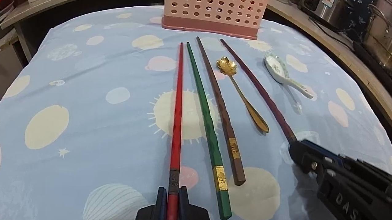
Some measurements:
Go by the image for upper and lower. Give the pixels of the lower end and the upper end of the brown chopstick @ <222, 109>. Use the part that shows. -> <241, 185> and <197, 36>
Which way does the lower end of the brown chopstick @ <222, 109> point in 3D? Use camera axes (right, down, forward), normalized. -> x=0.12, y=0.72, z=-0.68
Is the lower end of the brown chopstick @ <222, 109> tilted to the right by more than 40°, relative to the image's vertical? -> No.
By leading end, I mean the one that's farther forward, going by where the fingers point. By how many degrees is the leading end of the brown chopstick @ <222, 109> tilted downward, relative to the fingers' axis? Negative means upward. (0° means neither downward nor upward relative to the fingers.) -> -41
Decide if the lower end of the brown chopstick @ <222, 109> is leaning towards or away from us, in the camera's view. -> Towards.
